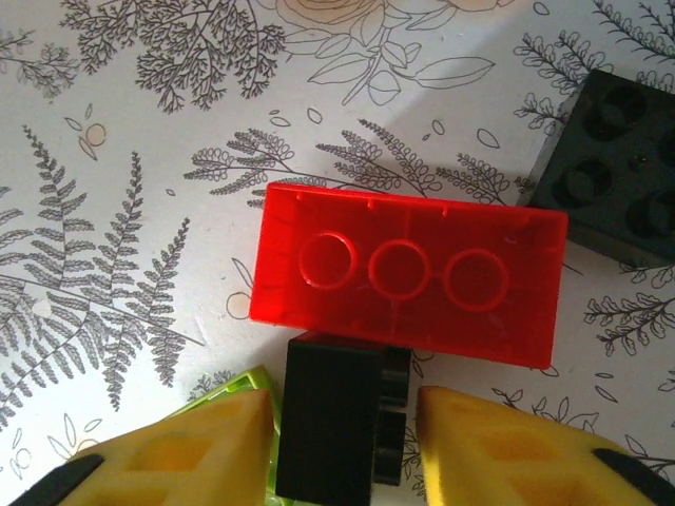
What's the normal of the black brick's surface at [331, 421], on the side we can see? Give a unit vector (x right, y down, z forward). [-0.19, -0.08, -0.98]
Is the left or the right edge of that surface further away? the left edge
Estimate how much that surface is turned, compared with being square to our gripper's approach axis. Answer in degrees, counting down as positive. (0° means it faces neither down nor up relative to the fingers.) -30
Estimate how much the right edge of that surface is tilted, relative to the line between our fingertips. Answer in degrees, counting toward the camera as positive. 10
